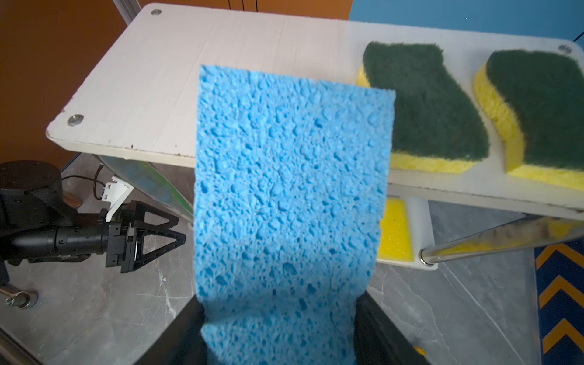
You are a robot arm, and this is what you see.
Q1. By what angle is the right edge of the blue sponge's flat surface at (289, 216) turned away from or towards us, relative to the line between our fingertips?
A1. 3 deg away.

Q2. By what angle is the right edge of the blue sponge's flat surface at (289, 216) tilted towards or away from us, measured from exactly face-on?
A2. 5 deg away.

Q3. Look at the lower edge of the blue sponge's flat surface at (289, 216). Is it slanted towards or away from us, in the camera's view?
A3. Away.

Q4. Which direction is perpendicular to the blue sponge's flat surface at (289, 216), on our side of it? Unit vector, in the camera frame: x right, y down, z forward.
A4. [0.10, 0.13, -0.99]

